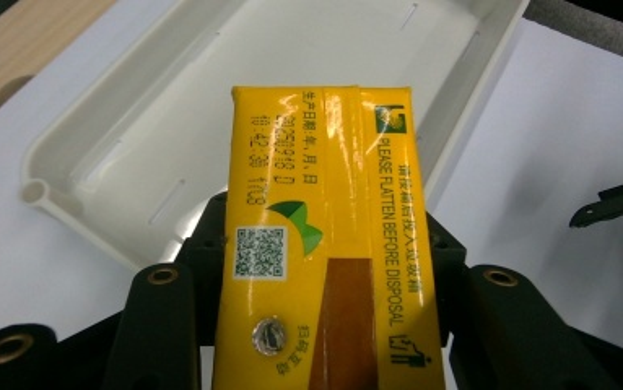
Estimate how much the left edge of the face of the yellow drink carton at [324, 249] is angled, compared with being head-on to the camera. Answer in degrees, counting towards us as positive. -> 7
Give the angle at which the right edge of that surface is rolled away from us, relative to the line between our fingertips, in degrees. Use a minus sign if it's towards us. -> -1
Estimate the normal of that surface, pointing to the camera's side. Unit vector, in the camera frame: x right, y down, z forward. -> [0.08, -0.29, -0.95]
